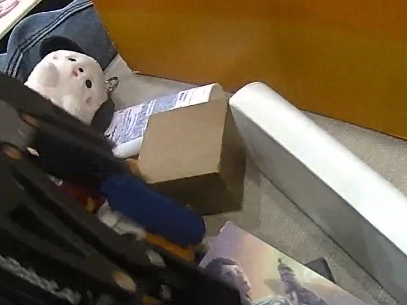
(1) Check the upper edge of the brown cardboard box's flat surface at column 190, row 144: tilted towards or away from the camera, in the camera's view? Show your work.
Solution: Normal (right, down, forward): (-0.40, -0.56, -0.72)
Result: Away
